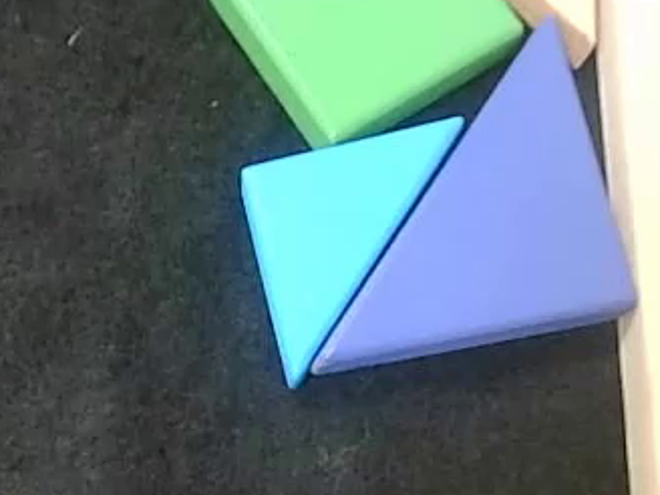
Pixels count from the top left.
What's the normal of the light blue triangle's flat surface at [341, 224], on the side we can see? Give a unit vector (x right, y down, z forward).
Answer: [0.14, -0.32, -0.94]
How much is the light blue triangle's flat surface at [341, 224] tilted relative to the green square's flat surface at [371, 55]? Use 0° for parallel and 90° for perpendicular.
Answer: 1 degree
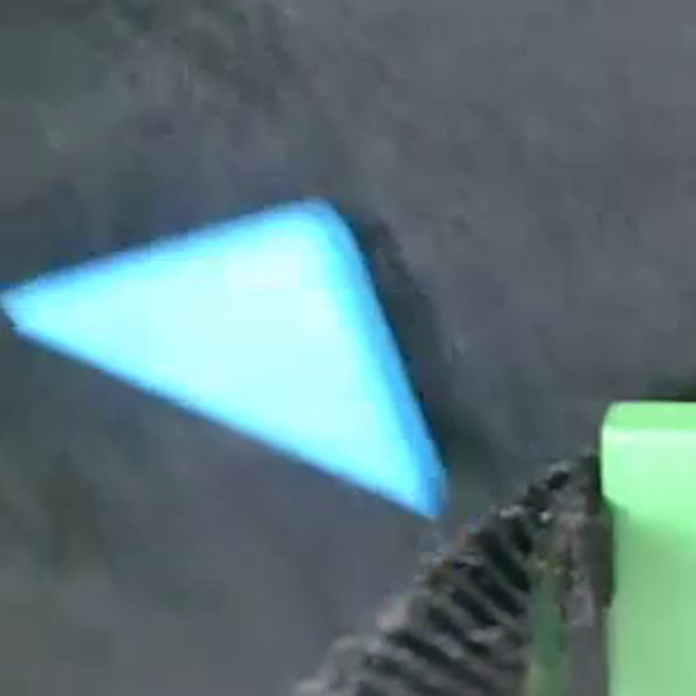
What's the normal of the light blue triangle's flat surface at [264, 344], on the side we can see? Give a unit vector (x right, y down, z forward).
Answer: [-0.31, 0.41, -0.86]
